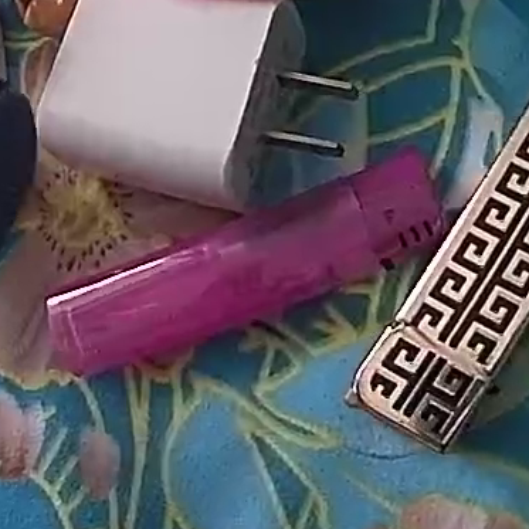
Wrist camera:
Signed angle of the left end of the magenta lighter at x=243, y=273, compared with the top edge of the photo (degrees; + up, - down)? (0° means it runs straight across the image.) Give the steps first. Ends: left x=43, y=345; right x=439, y=186
Result: -22
